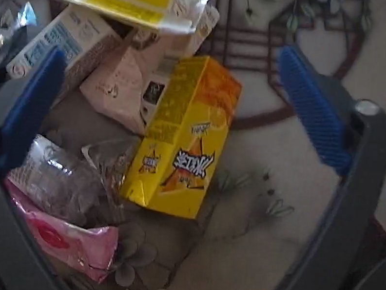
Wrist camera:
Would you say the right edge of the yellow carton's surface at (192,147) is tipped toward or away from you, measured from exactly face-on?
Away from me
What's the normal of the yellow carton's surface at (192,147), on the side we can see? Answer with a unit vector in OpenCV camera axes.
(0.71, 0.15, -0.69)
